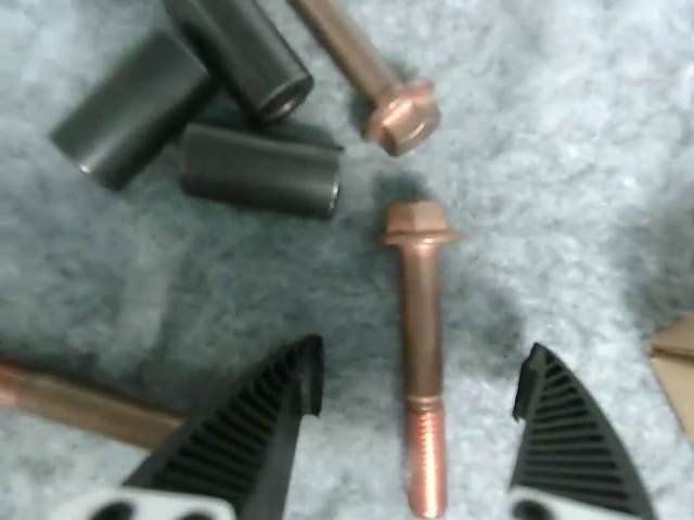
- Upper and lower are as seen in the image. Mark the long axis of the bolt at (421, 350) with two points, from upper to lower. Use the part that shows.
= (416, 202) and (428, 518)
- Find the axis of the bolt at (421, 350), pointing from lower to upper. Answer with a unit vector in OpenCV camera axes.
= x=-0.05, y=-1.00, z=-0.06
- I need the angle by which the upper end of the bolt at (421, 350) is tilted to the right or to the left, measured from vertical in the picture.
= 2° left
